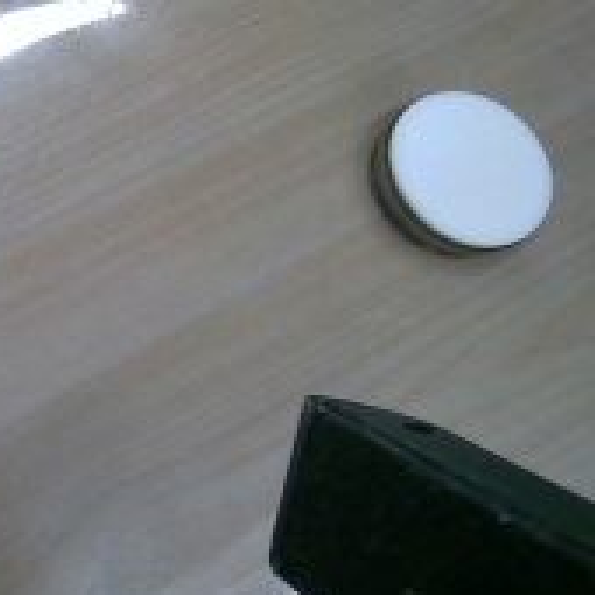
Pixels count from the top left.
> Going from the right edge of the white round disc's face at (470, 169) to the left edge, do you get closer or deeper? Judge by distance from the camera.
closer
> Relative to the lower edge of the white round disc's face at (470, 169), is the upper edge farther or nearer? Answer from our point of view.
farther
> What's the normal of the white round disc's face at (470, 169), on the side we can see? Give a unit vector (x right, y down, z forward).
(0.55, -0.33, -0.77)
